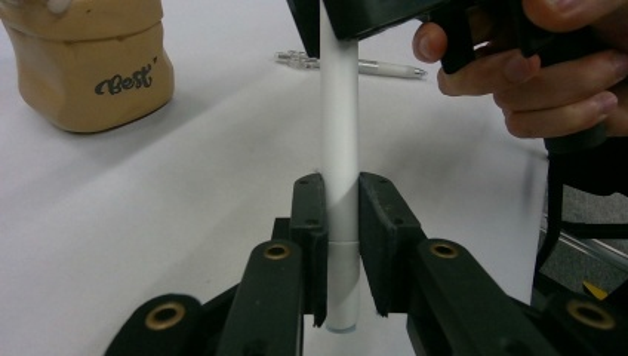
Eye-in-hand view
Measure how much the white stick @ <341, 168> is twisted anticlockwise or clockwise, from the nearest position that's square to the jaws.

anticlockwise by 2°

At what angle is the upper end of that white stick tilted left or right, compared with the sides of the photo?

left by 1°

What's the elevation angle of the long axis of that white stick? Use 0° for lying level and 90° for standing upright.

45°

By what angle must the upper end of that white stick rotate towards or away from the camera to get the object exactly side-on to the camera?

turn it away from the camera by 4°

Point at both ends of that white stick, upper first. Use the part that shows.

<336, 1> and <344, 331>

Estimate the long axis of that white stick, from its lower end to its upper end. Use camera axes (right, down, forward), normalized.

[-0.03, -1.00, -0.08]

